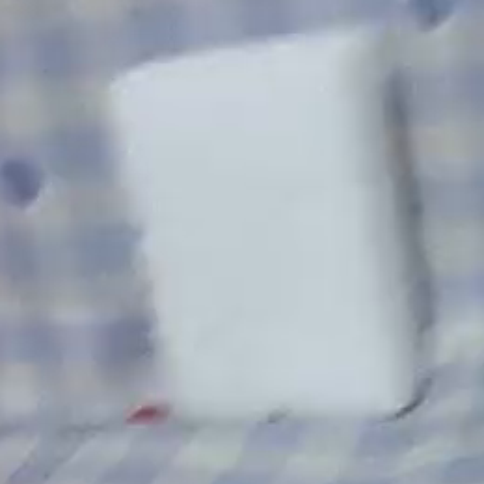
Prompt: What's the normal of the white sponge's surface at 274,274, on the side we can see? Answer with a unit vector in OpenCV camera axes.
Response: x=-0.36, y=0.32, z=-0.88

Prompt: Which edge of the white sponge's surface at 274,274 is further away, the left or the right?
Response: The left edge.

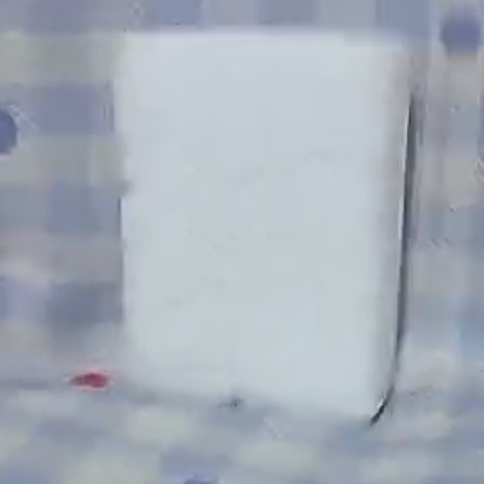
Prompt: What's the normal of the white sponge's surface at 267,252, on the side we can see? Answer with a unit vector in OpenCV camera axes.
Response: x=-0.32, y=0.20, z=-0.93

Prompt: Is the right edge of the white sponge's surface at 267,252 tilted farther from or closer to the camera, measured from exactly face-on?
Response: Closer to the camera.

